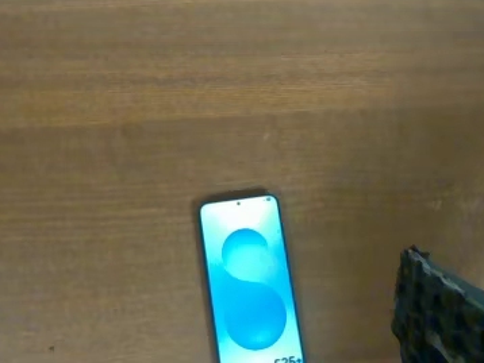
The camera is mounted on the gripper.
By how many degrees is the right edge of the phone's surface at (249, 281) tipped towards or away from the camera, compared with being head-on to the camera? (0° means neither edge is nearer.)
away by 13 degrees
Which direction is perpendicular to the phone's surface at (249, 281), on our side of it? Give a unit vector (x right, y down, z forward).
x=0.21, y=-0.09, z=-0.97
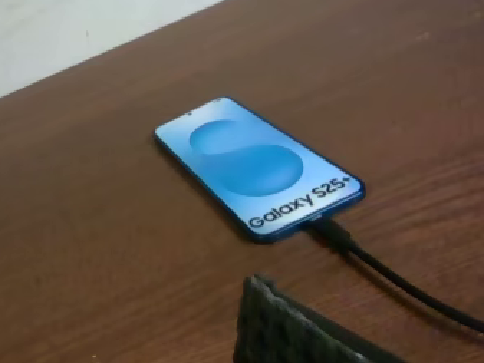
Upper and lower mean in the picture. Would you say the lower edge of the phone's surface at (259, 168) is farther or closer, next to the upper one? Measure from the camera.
closer
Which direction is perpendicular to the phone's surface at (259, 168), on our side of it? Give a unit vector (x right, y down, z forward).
x=-0.14, y=-0.73, z=-0.67
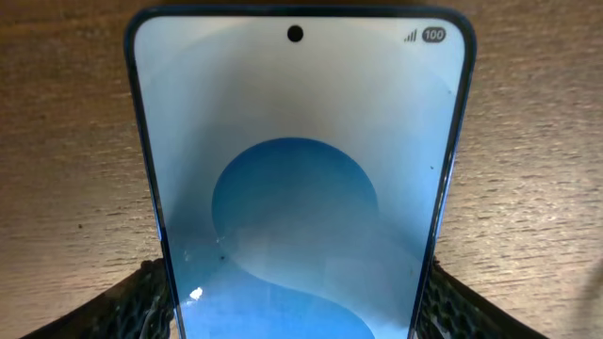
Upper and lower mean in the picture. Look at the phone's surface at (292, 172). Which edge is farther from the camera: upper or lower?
lower
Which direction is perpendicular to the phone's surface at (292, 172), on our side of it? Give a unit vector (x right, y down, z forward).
x=-0.02, y=0.35, z=-0.94
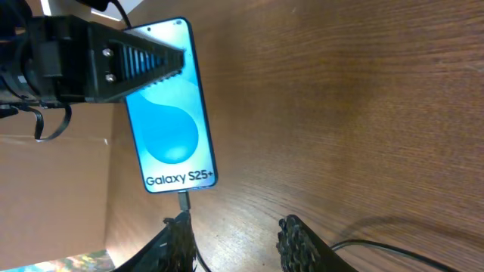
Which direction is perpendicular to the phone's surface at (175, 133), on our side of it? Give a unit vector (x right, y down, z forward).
x=0.01, y=0.06, z=-1.00
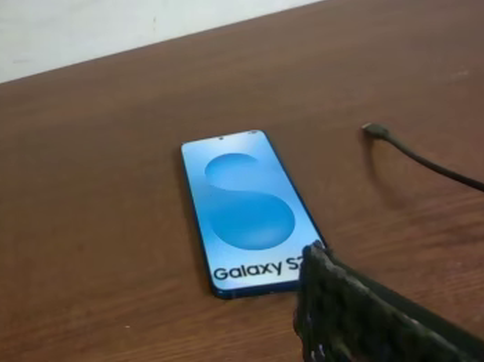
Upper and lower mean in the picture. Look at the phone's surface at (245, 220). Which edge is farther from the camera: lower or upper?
upper
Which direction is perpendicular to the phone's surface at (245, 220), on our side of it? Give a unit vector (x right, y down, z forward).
x=-0.05, y=-0.75, z=-0.66
